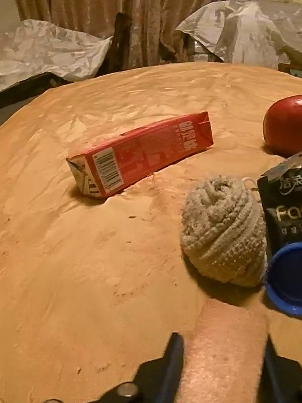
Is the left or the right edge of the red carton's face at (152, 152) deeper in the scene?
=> Right.
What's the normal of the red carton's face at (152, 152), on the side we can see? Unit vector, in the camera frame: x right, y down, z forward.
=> [0.52, 0.09, -0.85]
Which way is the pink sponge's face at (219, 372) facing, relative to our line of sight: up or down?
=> Up.
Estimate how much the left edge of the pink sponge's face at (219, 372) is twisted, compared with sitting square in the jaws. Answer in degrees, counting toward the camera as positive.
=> 4
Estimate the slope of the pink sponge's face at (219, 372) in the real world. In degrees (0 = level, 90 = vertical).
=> 2°.
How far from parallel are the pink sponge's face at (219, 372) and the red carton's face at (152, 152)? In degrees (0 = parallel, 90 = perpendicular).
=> 70°.
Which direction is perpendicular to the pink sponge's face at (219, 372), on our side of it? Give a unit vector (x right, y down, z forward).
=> [-0.09, -0.83, -0.55]
